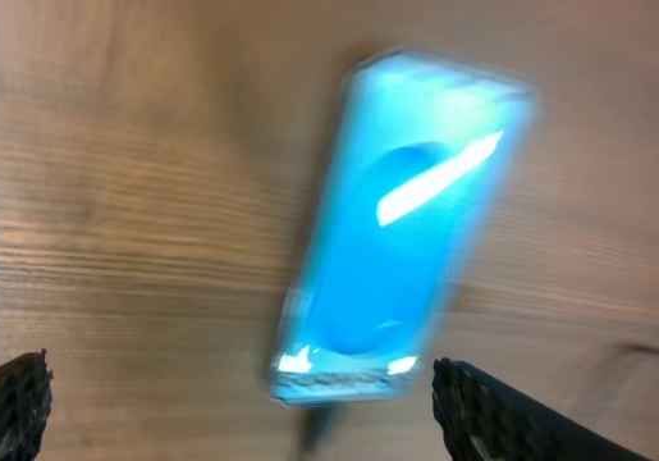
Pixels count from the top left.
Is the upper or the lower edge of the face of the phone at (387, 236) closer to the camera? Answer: The upper edge.
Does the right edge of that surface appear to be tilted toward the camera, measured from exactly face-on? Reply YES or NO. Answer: NO
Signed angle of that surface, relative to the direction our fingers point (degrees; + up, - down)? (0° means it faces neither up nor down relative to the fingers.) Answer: 3
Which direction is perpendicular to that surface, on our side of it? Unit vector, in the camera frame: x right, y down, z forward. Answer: x=0.44, y=0.37, z=-0.82
